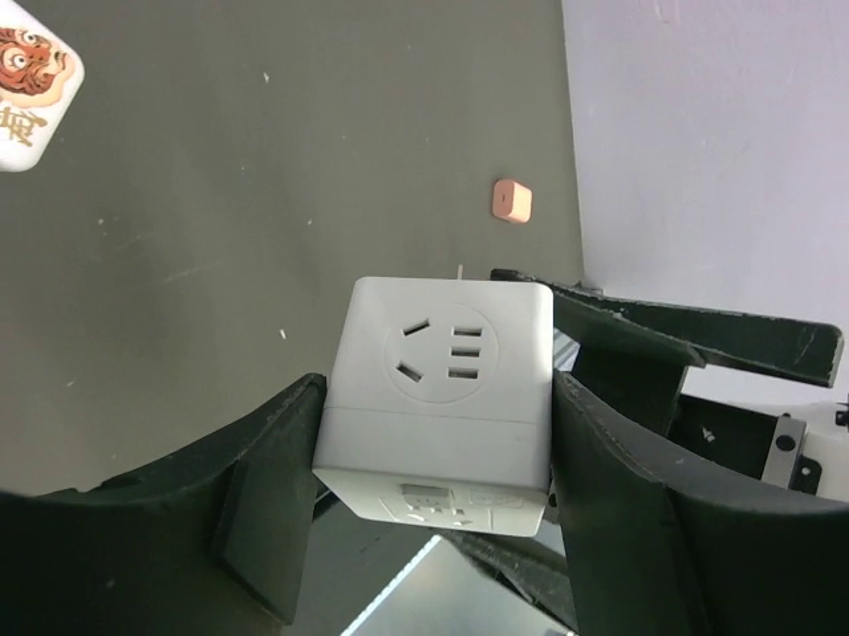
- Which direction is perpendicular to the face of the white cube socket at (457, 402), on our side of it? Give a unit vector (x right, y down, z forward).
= [-0.12, -0.54, -0.84]
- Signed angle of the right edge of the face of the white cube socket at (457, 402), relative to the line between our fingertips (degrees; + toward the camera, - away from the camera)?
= 5
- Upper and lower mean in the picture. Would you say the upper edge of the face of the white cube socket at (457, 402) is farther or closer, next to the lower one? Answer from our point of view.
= Farther
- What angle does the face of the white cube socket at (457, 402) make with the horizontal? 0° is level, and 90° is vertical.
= 66°
